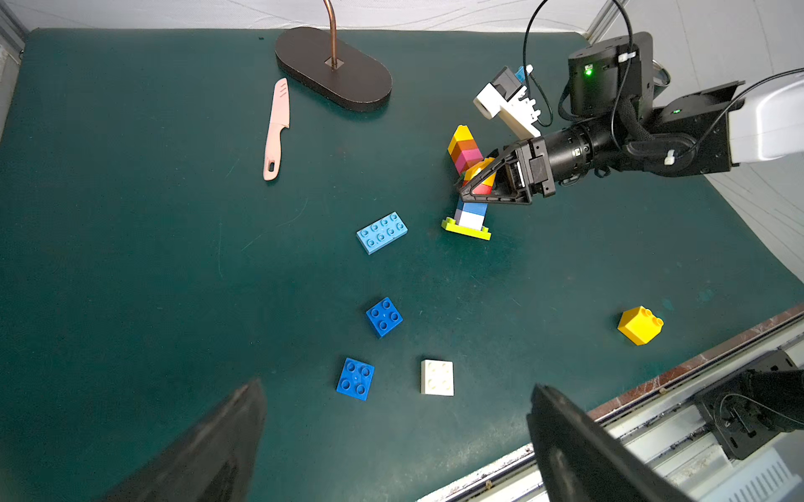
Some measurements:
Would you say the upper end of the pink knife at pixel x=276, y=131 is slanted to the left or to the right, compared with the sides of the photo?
To the right
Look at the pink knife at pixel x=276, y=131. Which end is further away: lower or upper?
The upper end
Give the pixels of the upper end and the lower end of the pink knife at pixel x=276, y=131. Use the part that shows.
x=284, y=77 and x=268, y=181
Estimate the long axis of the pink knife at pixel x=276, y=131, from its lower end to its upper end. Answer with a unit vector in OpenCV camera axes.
[-0.07, -0.91, 0.41]
